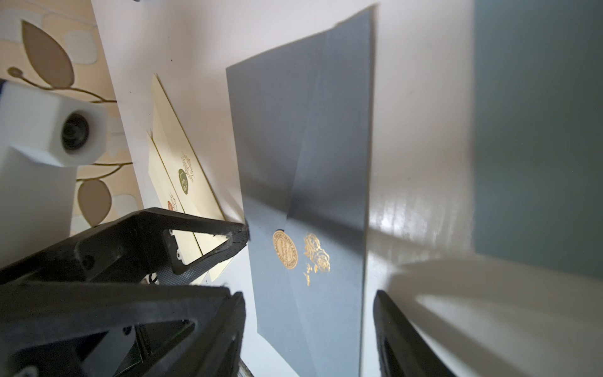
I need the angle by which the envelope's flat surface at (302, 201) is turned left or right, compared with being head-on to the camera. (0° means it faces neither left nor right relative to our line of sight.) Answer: Left by 45°
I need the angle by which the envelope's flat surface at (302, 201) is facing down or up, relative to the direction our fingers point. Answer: Up by 6°
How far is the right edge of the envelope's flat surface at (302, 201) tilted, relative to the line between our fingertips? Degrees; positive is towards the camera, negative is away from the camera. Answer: 41
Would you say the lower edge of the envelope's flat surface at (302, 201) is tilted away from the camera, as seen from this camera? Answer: Yep
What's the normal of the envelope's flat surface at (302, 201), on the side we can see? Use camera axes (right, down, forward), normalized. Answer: (-0.67, 0.27, -0.69)
